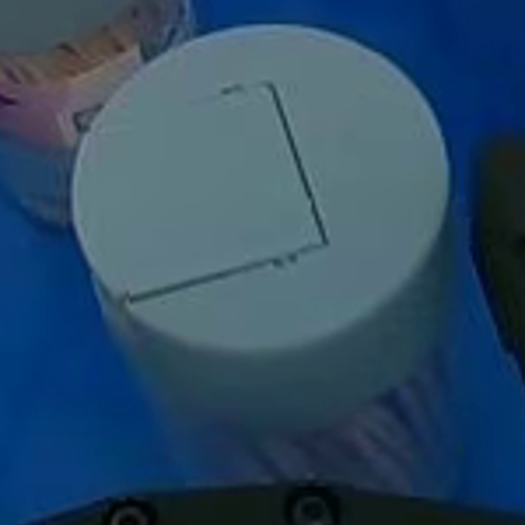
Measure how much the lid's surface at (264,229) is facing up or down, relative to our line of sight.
Up by 30°
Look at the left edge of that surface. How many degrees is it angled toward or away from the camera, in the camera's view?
Away from the camera by 7°
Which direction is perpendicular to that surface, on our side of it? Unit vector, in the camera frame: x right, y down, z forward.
x=-0.11, y=-0.48, z=-0.87
